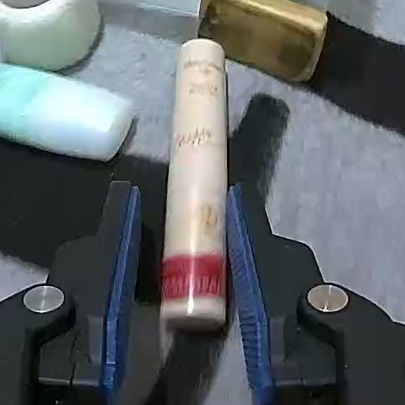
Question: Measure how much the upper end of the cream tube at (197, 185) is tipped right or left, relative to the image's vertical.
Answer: 3 deg right

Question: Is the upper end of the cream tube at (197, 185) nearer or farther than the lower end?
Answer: farther

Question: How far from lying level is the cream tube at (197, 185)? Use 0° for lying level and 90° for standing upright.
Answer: 4 deg

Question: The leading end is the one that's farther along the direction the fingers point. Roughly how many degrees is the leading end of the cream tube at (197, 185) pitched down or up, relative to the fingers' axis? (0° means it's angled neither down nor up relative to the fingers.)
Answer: 39 deg up

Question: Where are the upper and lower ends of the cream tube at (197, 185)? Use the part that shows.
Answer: (203, 39) and (190, 331)

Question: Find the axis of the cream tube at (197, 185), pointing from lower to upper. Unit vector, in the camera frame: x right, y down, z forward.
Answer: (0.04, -0.93, 0.37)

